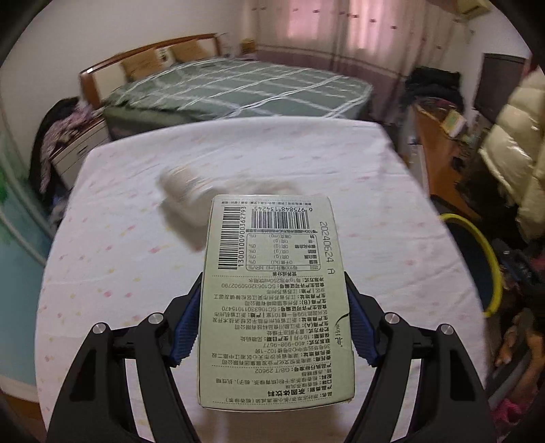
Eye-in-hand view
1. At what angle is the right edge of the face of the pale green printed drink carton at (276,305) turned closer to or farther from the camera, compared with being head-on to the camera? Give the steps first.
Normal (right, down, forward): [0.07, -0.58, -0.81]
Result: Farther from the camera by 5 degrees
